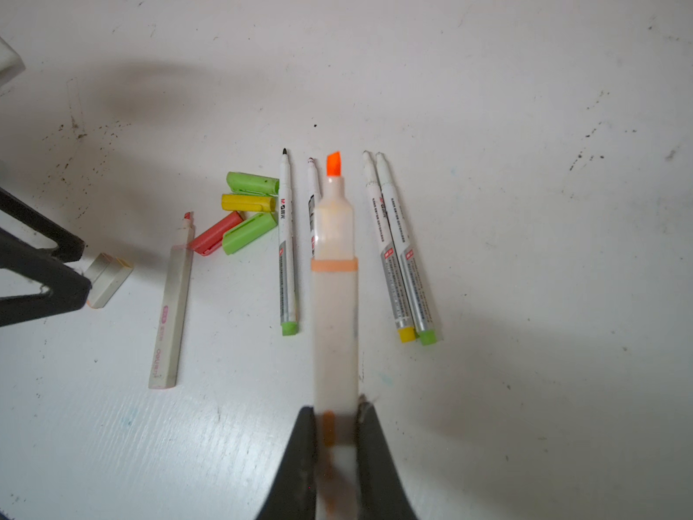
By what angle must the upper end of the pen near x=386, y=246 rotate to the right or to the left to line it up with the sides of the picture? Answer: Turn it right by 13 degrees
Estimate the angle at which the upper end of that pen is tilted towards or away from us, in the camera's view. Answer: Away by 23 degrees
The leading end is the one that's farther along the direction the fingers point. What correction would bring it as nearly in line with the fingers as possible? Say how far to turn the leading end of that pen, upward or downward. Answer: Turn it down by 42 degrees
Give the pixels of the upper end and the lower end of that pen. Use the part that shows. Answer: x=365, y=151 and x=408, y=342
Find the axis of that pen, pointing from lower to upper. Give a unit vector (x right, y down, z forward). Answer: (-0.17, -0.93, 0.34)
